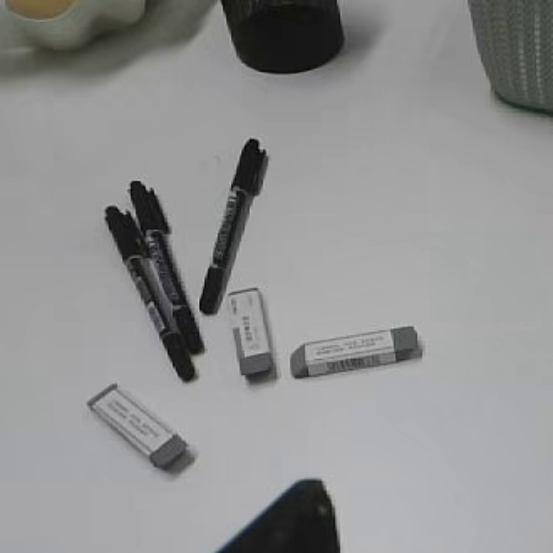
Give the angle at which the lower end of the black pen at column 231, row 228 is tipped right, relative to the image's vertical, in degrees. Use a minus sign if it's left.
-17
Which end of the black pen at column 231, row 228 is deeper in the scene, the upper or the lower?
the upper end
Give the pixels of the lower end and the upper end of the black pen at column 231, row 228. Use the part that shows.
column 205, row 314 and column 258, row 141
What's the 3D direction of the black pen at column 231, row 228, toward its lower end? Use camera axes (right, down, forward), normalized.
x=-0.19, y=0.74, z=-0.65
